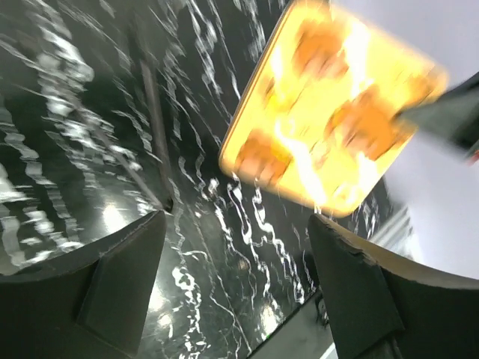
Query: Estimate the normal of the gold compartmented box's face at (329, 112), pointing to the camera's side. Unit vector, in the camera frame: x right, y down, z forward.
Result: (0.00, 0.47, -0.88)
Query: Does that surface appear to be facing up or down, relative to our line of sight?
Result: down
